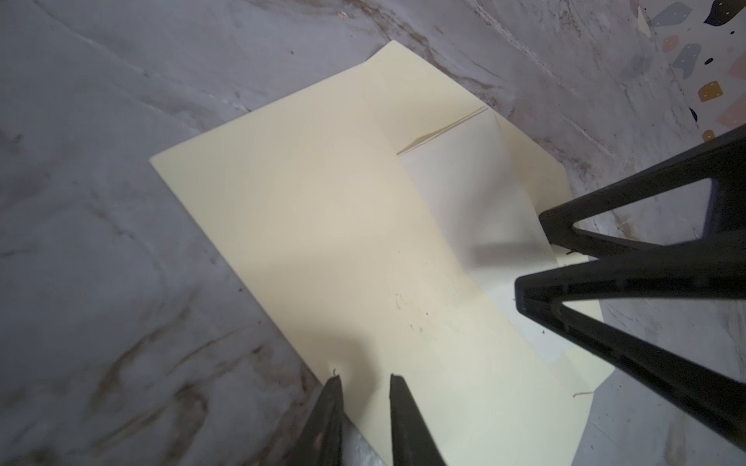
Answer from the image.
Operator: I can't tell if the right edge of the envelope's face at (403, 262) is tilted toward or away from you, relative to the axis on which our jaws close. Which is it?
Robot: away
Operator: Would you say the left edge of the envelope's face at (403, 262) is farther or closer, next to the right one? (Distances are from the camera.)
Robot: closer
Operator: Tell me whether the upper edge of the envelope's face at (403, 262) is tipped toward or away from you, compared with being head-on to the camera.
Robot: away
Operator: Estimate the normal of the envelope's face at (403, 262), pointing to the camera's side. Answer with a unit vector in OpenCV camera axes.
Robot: [0.39, -0.25, -0.89]
